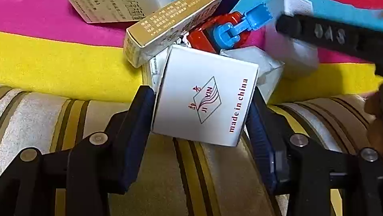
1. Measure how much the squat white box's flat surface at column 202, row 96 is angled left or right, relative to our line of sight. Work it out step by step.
Normal (right, down, forward): [0.01, 0.20, -0.98]
Result: right by 3 degrees
